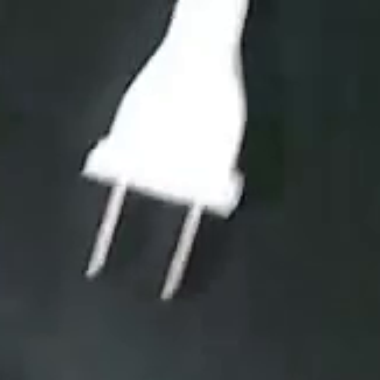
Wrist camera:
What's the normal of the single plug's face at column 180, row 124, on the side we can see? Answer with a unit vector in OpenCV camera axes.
(-0.03, -0.05, -1.00)

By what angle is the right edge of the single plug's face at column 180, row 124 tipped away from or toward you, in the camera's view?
2 deg toward me.

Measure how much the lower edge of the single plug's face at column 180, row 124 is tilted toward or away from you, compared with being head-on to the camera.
6 deg toward me.

